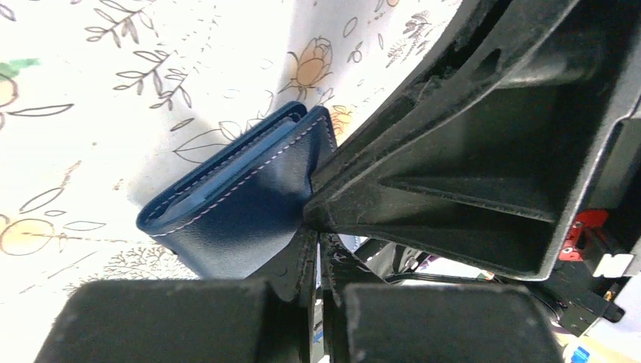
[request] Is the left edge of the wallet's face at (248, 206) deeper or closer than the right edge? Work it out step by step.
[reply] Normal (right, down, forward): [0.67, 0.48, -0.57]
Result: closer
